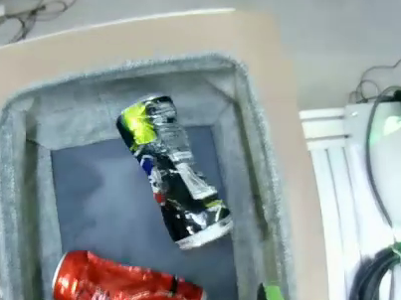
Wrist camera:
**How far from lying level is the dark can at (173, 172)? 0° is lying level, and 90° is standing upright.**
2 deg

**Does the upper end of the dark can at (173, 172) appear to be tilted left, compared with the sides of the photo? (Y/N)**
Y

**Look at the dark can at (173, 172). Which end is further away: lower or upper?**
upper

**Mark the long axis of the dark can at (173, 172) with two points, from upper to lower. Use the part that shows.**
(136, 103) and (208, 243)

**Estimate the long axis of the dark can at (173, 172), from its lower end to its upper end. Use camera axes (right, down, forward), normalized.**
(-0.47, -0.87, 0.17)

